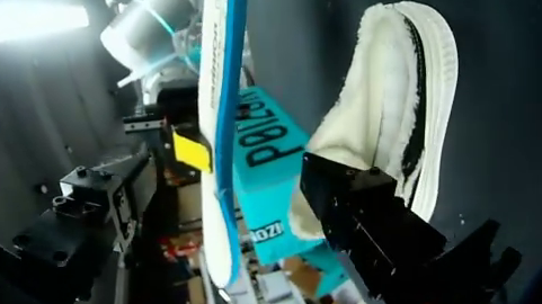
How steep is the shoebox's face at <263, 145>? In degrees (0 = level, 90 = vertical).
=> 89°
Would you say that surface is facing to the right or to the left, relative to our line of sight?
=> left
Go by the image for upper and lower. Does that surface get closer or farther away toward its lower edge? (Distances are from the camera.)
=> closer
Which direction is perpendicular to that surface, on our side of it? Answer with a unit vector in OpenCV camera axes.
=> [-0.12, -0.76, -0.63]
